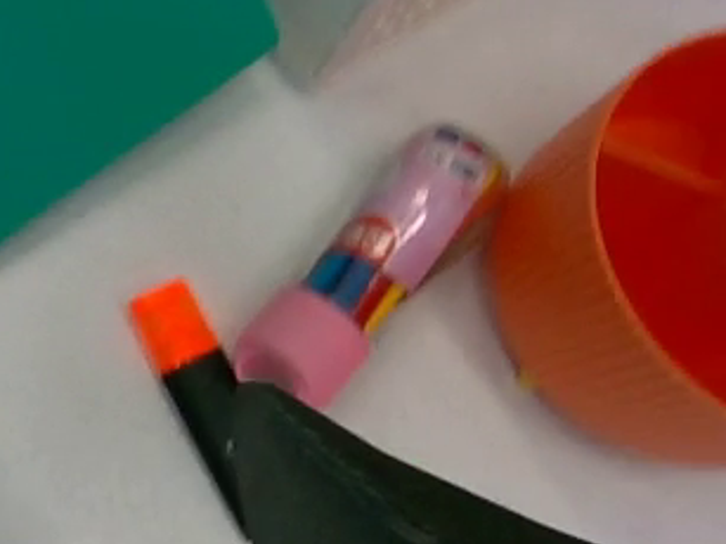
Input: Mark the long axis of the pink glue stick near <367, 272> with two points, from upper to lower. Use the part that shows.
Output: <479, 140> and <263, 396>
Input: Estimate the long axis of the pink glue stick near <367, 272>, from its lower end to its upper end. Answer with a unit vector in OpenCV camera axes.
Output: [0.58, -0.72, 0.38]
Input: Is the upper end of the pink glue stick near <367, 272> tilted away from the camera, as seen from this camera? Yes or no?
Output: yes
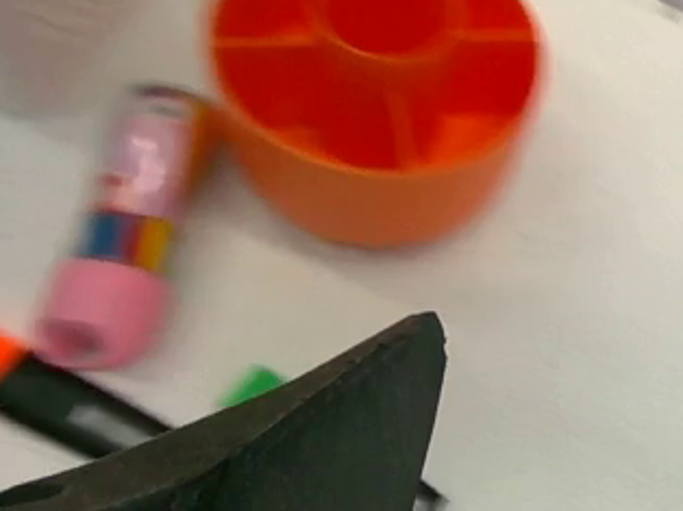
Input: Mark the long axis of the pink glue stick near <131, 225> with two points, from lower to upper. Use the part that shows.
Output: <85, 370> and <175, 88>
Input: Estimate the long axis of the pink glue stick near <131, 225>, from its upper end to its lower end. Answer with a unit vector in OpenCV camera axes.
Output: [-0.16, 0.92, -0.36]
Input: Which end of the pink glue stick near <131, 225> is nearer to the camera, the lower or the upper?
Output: lower
